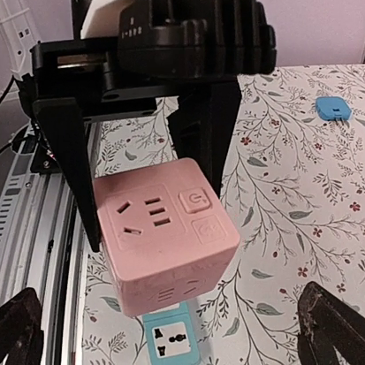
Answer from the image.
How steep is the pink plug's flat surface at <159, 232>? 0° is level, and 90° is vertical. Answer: 9°
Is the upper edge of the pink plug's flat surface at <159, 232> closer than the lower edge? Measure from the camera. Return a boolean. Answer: false
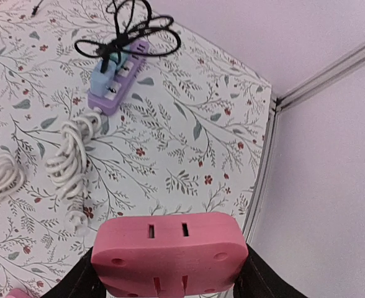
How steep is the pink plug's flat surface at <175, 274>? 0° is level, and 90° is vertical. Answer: 41°
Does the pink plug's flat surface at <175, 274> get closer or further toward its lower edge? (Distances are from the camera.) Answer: further
